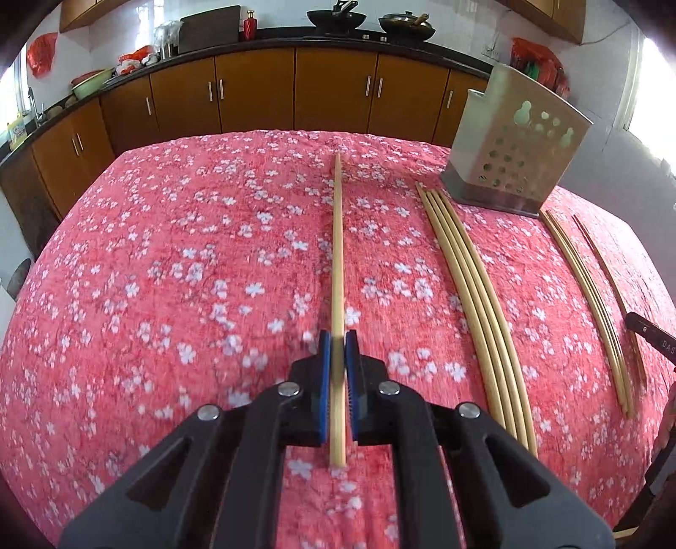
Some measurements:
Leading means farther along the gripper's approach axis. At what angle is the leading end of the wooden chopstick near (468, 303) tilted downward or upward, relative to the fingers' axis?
38 deg up
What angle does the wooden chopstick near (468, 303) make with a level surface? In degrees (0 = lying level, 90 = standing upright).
1 deg
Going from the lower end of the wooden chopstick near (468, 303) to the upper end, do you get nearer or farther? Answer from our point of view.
farther
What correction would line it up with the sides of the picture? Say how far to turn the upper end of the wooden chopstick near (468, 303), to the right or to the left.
turn it 18 deg right
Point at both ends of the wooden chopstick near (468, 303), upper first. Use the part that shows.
(417, 183) and (499, 428)
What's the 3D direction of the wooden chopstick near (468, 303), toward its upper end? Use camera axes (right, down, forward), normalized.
x=-0.05, y=-0.79, z=0.61
